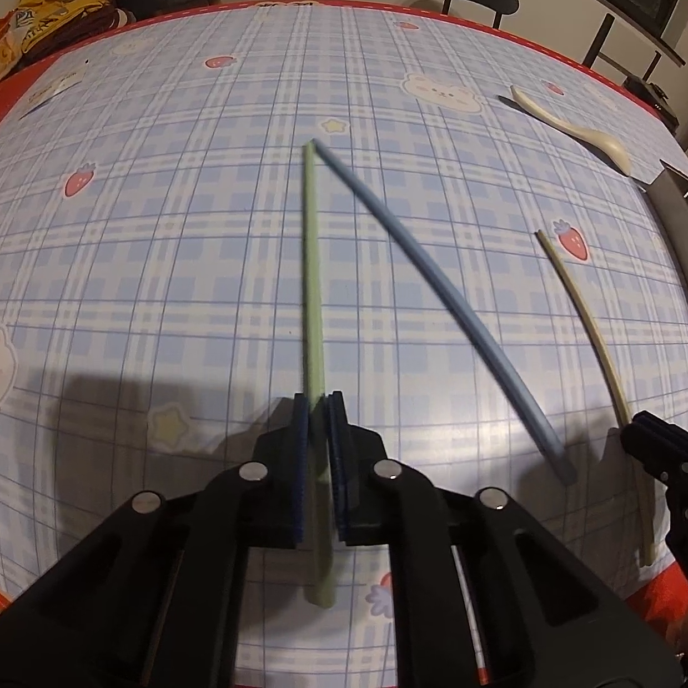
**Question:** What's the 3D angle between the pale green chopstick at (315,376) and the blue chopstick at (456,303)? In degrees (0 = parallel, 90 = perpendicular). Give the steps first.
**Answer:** Ends: lower (324,607); upper (306,142)
Axis, upper to lower (right, down, forward): (0.06, 0.96, -0.29)
Other ends: upper (312,140); lower (570,485)
Other axis, lower to upper: (-0.55, -0.81, 0.20)
Result: 30 degrees

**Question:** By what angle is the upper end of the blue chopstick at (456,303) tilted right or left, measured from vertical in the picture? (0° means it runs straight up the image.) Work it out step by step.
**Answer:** Ends: upper (312,140); lower (570,485)
Result: 37 degrees left

